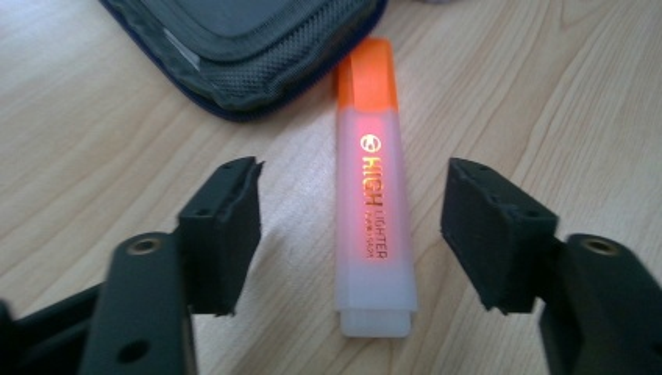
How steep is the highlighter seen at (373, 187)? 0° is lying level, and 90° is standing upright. 1°
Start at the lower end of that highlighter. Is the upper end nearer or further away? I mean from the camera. further away
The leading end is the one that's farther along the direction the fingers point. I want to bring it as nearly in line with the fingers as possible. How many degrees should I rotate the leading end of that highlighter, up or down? turn it down by 47°
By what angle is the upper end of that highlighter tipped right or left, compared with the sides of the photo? left by 3°
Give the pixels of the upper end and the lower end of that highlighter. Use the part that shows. (365, 38) and (381, 337)
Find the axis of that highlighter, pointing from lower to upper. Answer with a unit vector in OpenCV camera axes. [0.01, -0.90, 0.44]
